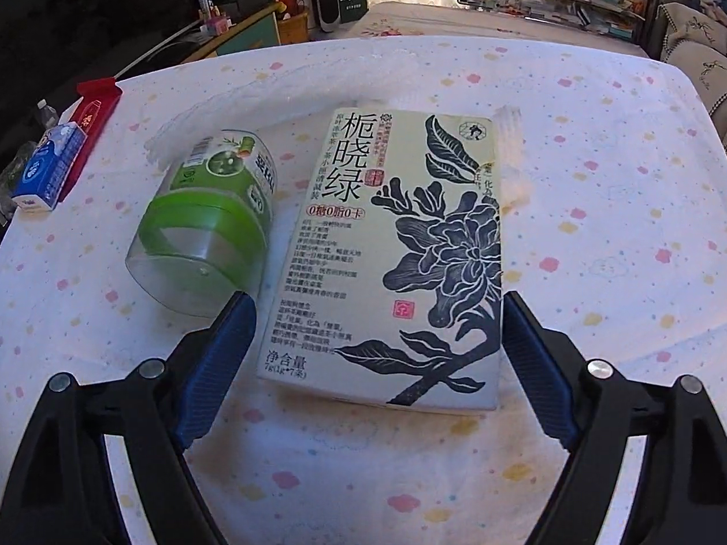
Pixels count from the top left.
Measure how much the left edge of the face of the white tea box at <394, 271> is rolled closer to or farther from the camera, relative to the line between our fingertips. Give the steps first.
Normal (right, down, forward): x=-0.09, y=-0.40, z=-0.91
Line between the fingertips: x=1.00, y=0.01, z=-0.03
Result: Farther by 4°.
